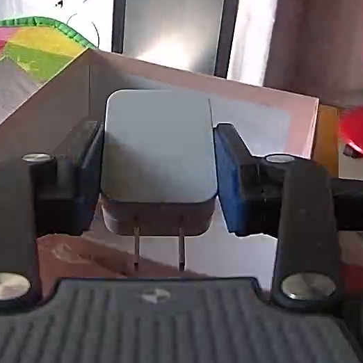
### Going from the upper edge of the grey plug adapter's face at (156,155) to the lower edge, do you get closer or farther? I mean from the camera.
Closer.

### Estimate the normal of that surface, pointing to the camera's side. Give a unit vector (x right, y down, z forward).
(0.03, -0.44, -0.90)

